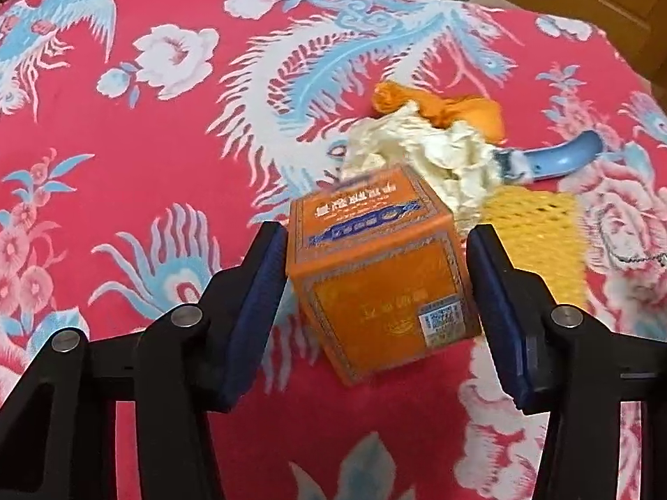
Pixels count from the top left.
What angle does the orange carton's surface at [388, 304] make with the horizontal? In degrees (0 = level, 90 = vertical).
48°
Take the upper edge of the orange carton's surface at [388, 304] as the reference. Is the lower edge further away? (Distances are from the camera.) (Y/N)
Y
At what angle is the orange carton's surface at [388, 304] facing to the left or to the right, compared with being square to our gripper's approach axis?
right by 8°
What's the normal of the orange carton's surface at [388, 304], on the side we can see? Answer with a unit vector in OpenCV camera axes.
[0.04, 0.36, -0.93]
